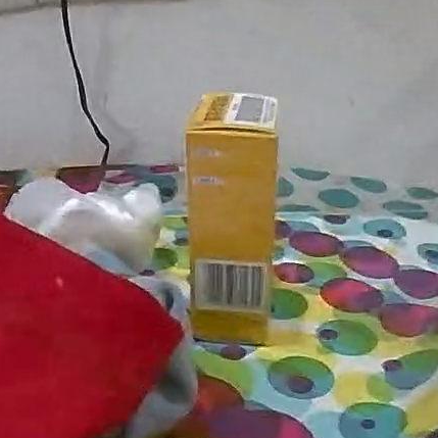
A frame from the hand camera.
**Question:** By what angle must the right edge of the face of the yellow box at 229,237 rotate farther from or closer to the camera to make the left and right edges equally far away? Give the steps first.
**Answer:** Normal (right, down, forward): [-0.06, 0.42, -0.91]
Result: Turn it 3° farther from the camera.

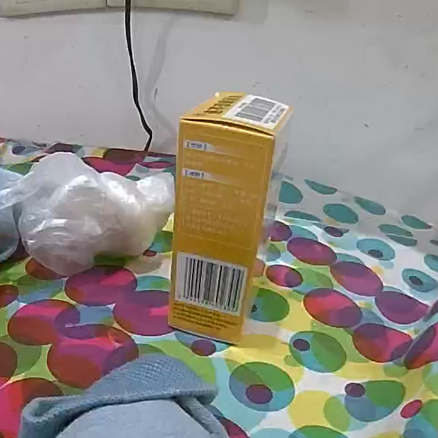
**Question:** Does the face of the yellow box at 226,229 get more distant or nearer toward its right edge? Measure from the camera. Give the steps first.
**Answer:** Normal (right, down, forward): [-0.20, 0.43, -0.88]
Result: Nearer.

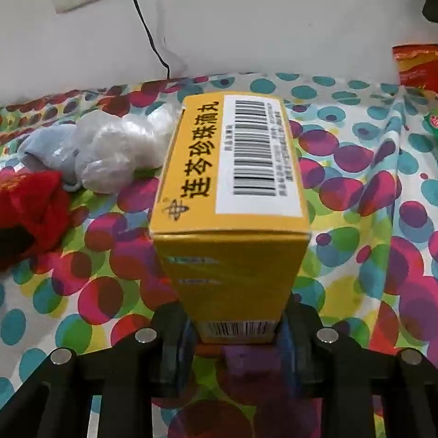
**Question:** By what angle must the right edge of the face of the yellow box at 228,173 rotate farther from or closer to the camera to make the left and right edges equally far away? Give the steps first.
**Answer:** Normal (right, down, forward): [-0.06, -0.57, -0.82]
Result: Turn it 3° farther from the camera.

